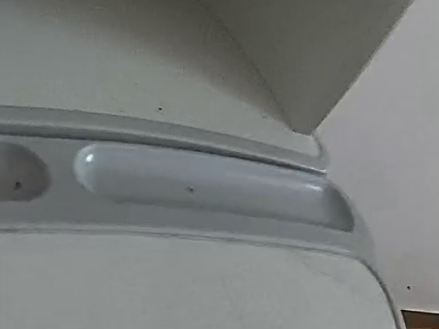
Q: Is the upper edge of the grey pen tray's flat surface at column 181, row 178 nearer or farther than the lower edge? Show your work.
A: Normal (right, down, forward): (0.54, -0.59, -0.60)
Result: Farther.
